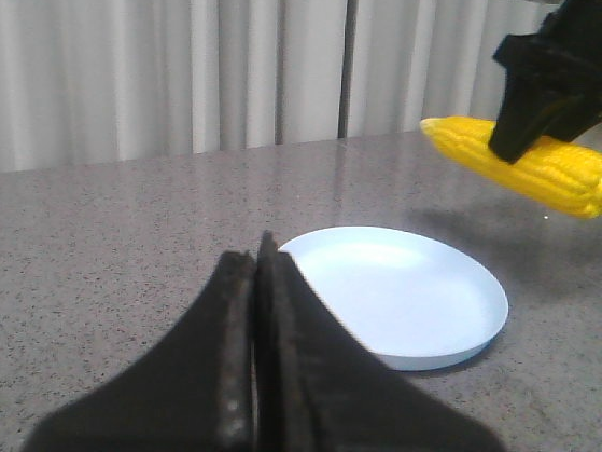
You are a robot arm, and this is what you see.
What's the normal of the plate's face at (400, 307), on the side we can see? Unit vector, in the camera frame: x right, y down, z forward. [0.03, -0.89, -0.46]
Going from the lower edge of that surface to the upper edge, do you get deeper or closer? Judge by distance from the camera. deeper
